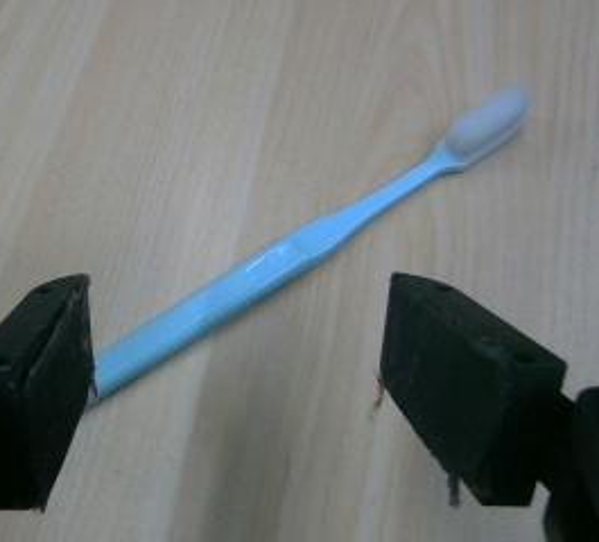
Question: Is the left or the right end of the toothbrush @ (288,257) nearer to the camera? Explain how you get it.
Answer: Ends: left (78,388); right (536,103)
Axis, right to left (right, down, forward): [-0.82, 0.53, -0.21]
Result: The left end.

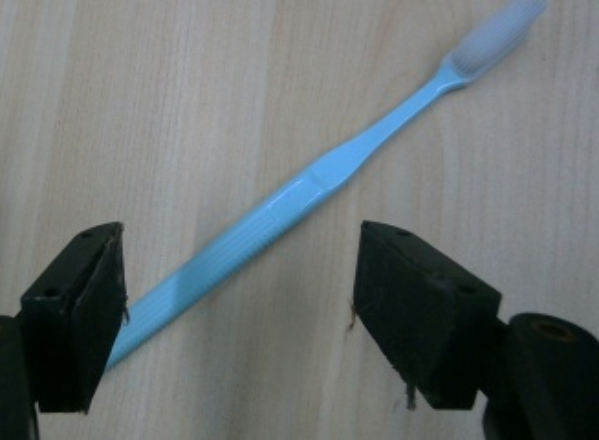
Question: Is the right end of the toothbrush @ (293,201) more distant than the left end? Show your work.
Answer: Ends: right (545,1); left (98,355)
Axis, left to right (right, down, forward): [0.77, -0.62, 0.12]
Result: Yes.

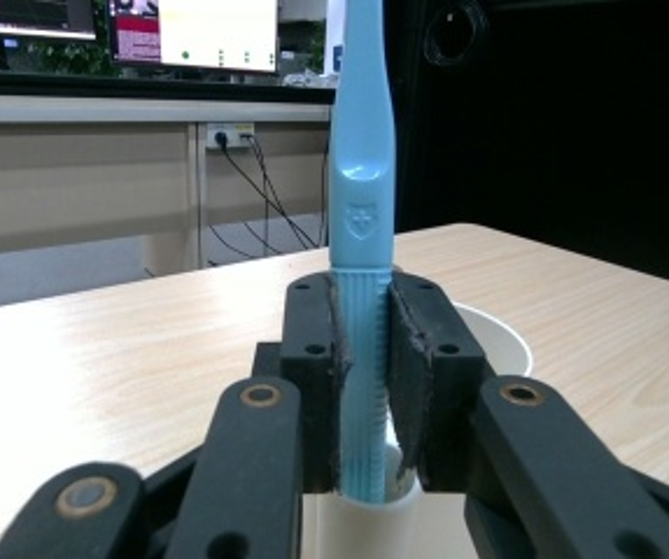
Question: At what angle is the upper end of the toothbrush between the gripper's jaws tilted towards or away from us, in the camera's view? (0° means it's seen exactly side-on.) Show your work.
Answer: Ends: upper (365,0); lower (364,501)
Axis, lower to upper (right, down, forward): [-0.01, -0.99, -0.16]
Result: 8 degrees towards us.

